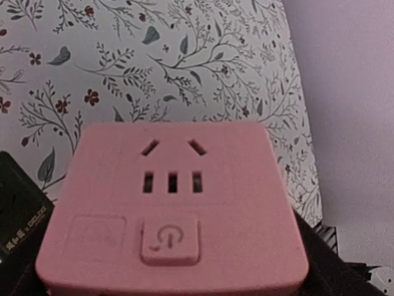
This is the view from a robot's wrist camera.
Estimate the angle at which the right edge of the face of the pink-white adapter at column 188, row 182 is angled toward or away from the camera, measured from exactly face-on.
Away from the camera by 4°.
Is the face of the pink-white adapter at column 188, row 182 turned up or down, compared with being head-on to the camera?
Up.
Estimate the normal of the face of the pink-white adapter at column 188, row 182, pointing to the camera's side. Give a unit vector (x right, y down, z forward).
[0.07, -0.72, -0.69]
